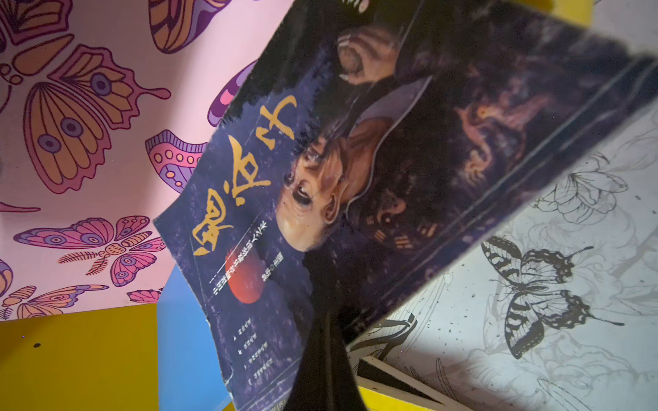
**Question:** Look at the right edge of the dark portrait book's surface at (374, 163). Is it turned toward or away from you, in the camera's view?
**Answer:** Toward.

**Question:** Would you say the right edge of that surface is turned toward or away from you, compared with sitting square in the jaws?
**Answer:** Toward.

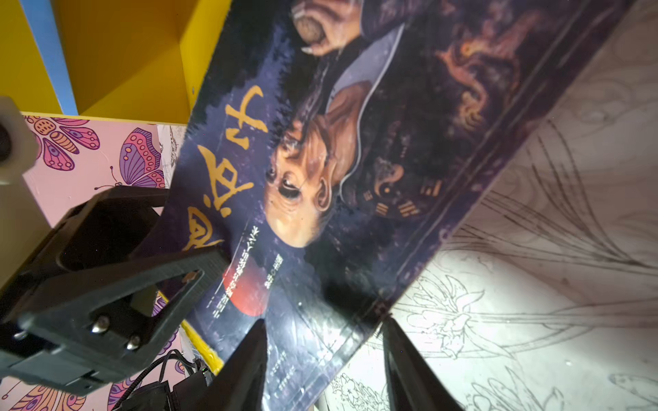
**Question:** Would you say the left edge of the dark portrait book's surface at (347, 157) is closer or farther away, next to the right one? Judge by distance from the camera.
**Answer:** Farther away.

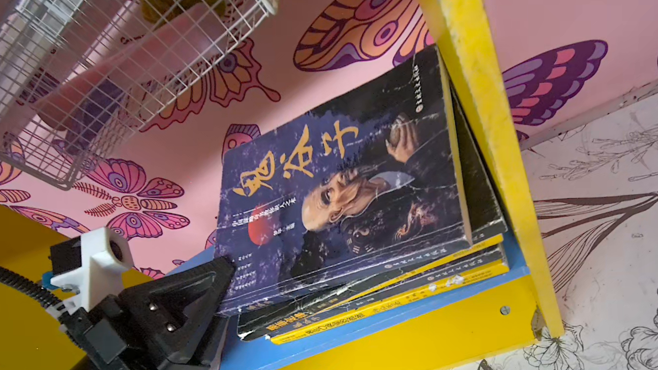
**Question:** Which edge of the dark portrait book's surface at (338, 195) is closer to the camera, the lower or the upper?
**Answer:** Lower.

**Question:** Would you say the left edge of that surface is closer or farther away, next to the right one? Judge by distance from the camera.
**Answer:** Farther away.

